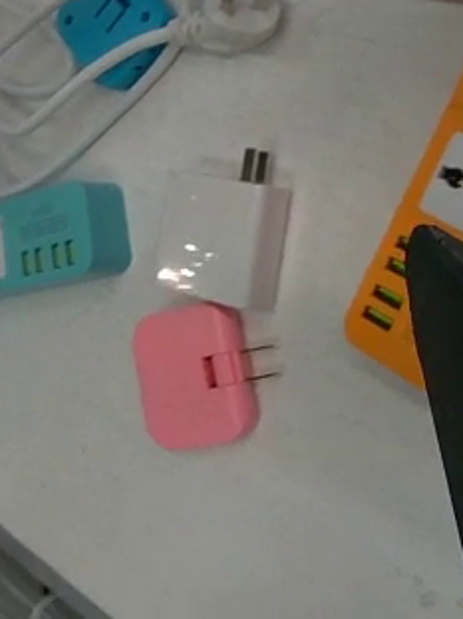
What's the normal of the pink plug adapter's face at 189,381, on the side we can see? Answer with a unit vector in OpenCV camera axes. [-0.50, 0.07, -0.86]
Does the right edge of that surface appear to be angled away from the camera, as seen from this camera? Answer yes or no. no
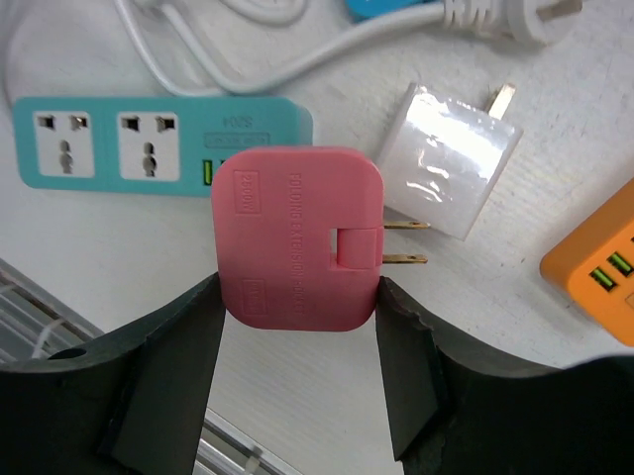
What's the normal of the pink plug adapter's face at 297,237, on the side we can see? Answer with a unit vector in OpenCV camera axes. [-0.06, 0.29, -0.95]
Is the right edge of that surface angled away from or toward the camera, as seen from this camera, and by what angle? toward by 6 degrees
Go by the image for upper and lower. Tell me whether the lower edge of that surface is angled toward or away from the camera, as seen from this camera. away
